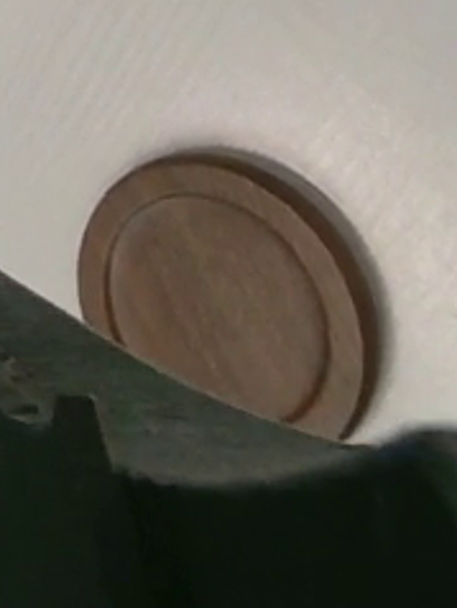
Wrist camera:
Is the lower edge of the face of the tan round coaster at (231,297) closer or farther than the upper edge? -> farther
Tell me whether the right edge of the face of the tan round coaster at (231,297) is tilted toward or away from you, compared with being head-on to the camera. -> toward me
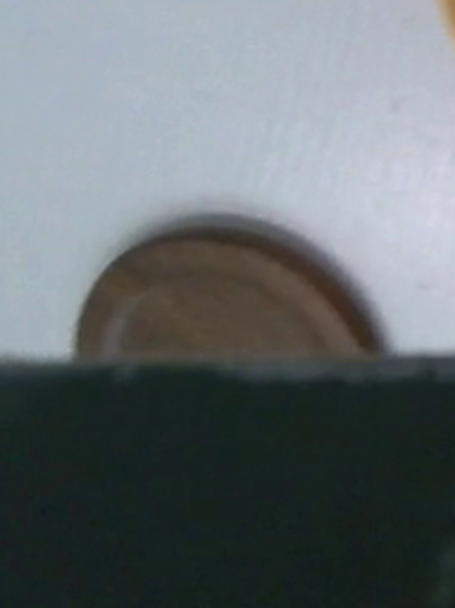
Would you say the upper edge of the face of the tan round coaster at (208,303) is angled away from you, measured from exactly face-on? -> no
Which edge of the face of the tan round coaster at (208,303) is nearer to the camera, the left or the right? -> the right edge
